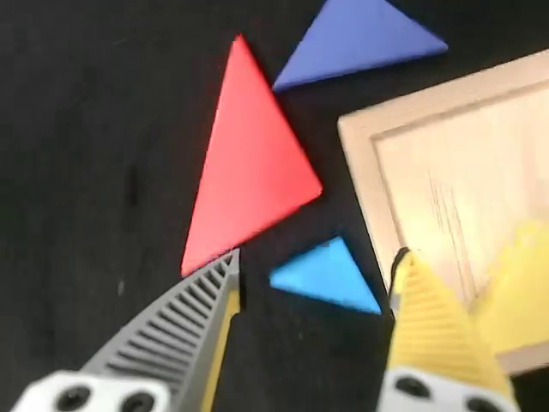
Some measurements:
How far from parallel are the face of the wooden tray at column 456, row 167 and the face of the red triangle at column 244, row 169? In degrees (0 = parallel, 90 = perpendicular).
3 degrees
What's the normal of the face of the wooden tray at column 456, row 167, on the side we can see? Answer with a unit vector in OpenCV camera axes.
x=-0.02, y=0.16, z=-0.99
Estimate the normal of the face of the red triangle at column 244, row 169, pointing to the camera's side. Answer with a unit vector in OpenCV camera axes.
x=-0.06, y=0.18, z=-0.98
